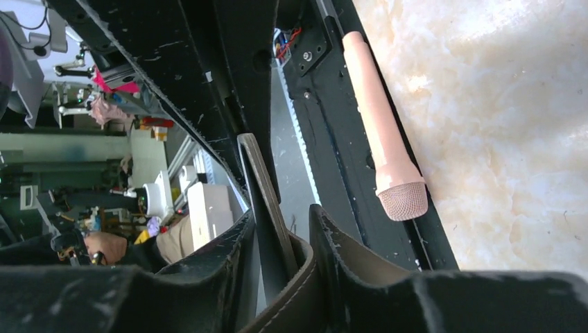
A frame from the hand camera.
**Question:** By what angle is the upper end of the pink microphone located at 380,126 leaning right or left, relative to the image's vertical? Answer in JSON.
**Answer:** {"direction": "left", "degrees": 19}

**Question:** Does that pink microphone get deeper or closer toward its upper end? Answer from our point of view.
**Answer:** deeper

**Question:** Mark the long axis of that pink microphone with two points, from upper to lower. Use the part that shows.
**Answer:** 348,33 and 411,218

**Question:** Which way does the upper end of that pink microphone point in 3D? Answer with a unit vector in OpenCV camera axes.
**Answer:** (-0.18, -0.90, 0.40)

